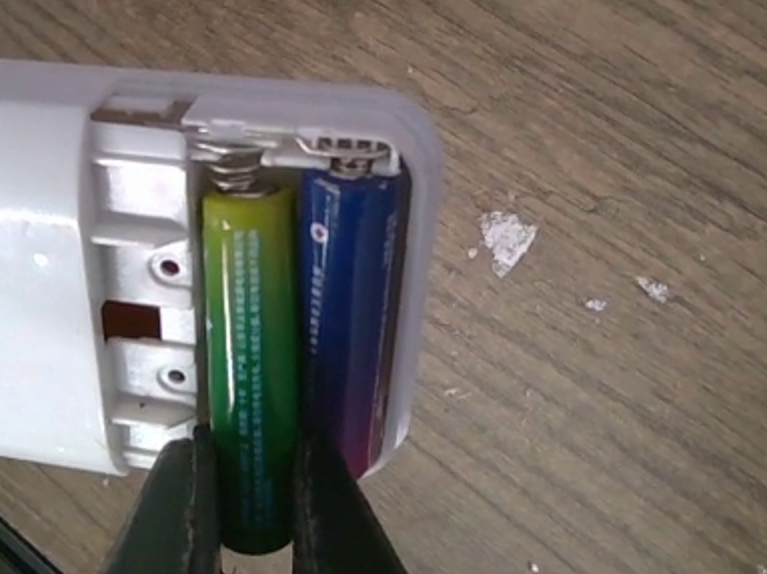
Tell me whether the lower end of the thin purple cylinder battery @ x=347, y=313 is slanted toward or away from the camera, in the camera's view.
away
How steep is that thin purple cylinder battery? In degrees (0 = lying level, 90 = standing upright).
7°
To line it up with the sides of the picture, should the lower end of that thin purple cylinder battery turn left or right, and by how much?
turn it 2° right
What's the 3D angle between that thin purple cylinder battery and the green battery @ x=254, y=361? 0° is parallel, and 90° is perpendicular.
2°
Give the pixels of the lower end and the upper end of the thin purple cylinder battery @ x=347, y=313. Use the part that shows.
x=340, y=476 and x=353, y=158
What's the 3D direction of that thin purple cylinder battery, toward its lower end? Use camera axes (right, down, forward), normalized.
x=-0.06, y=0.87, z=0.48
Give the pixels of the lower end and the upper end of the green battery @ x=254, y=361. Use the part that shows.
x=258, y=553 and x=250, y=184
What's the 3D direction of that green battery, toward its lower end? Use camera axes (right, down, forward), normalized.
x=-0.04, y=0.89, z=0.45
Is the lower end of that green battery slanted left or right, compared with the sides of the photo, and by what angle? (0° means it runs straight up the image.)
1° right
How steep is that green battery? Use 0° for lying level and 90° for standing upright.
5°
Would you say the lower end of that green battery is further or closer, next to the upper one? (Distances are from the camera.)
further
